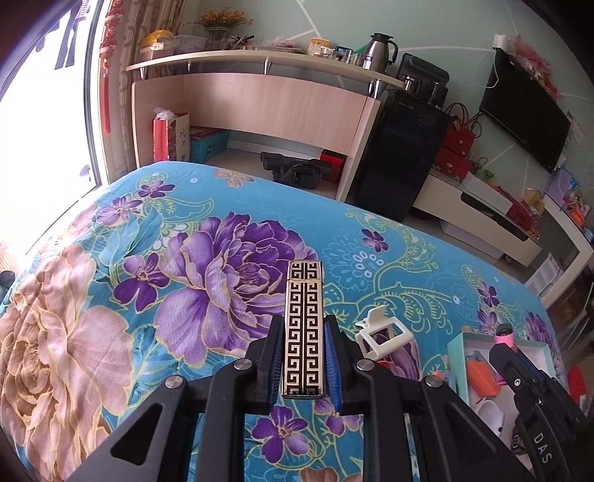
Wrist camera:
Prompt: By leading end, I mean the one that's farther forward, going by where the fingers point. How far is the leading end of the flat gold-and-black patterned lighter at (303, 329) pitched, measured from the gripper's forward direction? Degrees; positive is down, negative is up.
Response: -37

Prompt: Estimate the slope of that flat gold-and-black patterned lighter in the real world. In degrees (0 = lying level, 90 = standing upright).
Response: 6°

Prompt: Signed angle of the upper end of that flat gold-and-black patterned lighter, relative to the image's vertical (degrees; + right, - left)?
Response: 1

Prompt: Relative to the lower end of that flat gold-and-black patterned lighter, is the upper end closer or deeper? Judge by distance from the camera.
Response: Deeper

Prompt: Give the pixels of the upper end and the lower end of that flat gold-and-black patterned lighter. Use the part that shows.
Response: (305, 259) and (301, 399)

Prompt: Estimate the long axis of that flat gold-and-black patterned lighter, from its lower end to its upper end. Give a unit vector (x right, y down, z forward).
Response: (0.04, -0.73, 0.68)

